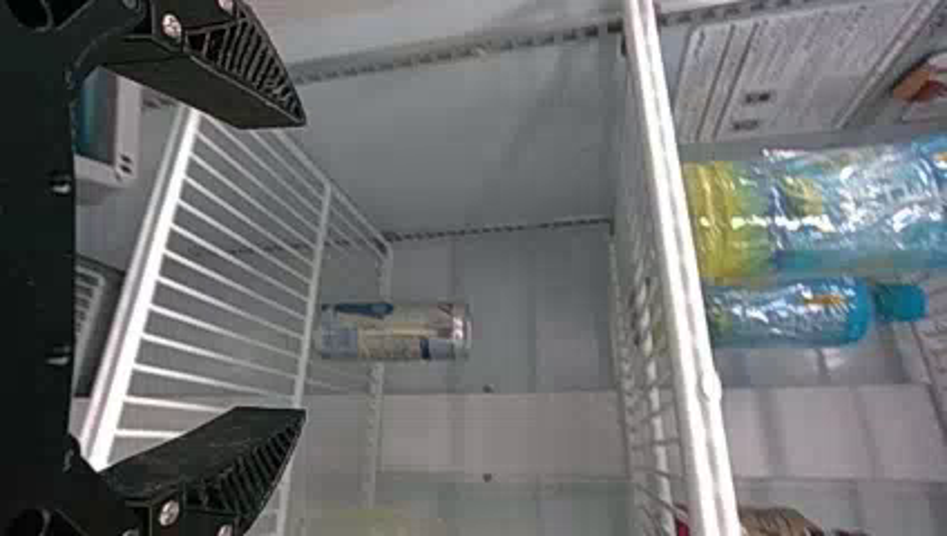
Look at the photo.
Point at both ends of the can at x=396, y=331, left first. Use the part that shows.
x=318, y=330 and x=470, y=332

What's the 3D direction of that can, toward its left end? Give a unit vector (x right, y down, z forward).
[-1.00, 0.00, 0.08]

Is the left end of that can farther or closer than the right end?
Farther.

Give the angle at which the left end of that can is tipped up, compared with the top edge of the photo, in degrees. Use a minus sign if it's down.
1

